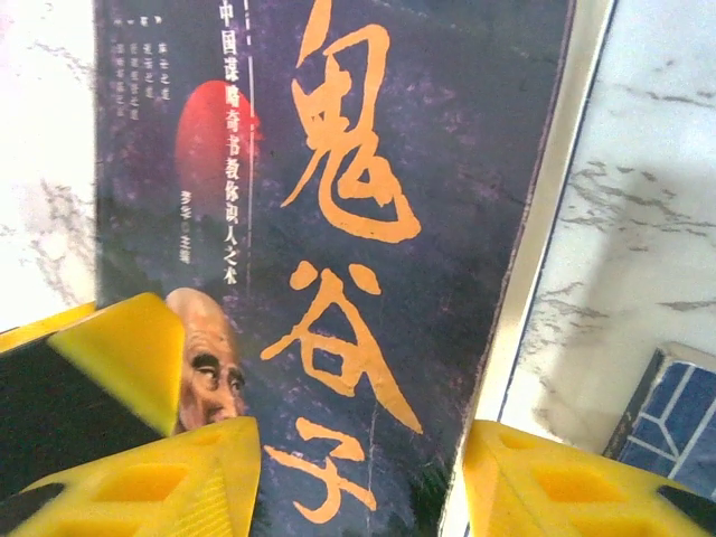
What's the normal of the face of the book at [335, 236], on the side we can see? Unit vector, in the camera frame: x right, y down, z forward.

x=-0.50, y=0.16, z=-0.85

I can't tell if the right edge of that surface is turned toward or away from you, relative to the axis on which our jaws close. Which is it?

Toward

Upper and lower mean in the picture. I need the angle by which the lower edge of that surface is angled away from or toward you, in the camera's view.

Away by 6°

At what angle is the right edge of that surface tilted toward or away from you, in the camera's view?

Toward by 33°

